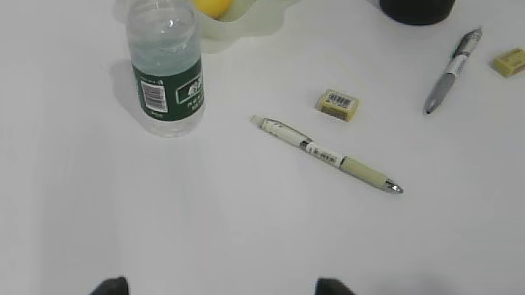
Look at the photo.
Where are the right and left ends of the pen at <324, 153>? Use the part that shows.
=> <402, 193> and <252, 116>
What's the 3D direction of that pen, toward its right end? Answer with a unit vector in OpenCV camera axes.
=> [0.83, 0.45, -0.33]
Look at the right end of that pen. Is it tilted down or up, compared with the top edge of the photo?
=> down
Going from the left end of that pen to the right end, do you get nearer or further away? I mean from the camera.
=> nearer
